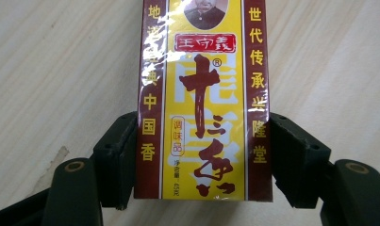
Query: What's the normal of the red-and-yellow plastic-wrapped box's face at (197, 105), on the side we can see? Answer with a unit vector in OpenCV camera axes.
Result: (0.00, -0.19, -0.98)
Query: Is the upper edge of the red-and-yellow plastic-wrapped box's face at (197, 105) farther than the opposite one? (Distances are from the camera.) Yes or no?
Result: yes
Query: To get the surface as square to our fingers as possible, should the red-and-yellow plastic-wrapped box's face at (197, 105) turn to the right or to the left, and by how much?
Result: turn it to the right by 2 degrees
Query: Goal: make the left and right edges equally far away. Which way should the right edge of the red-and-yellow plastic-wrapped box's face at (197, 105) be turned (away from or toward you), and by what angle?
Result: turn it toward me by 2 degrees
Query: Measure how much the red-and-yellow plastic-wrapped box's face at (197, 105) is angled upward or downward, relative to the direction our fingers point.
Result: upward by 28 degrees
